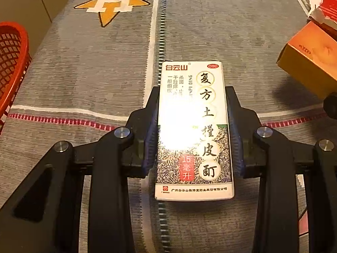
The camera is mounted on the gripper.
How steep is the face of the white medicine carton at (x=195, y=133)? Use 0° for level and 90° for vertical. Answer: 6 degrees
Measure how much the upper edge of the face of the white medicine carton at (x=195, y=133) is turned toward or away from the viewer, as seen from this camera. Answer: 13 degrees away
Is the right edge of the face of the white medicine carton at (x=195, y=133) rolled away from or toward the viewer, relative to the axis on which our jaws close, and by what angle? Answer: 1 degree away
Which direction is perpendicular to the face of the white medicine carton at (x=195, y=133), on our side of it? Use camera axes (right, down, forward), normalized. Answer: [-0.07, -0.27, -0.96]
